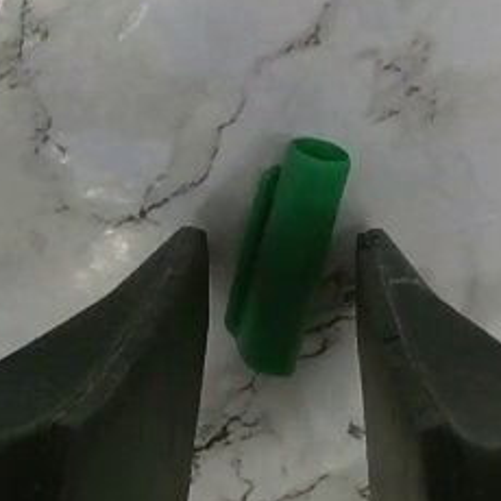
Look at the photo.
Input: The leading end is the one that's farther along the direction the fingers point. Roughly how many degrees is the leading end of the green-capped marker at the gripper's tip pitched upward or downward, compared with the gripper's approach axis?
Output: 60 degrees upward
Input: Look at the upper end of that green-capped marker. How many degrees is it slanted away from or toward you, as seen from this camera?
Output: 28 degrees toward me
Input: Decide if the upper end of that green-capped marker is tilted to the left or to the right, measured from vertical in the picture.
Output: To the right
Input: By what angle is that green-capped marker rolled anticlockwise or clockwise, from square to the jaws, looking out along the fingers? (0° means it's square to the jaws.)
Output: 17 degrees clockwise
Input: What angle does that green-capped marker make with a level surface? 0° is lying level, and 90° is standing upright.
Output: 1 degree
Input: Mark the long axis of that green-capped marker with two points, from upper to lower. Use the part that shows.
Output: (x=315, y=138) and (x=252, y=370)
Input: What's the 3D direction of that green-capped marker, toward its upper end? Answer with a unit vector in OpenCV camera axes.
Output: (0.22, -0.86, -0.47)
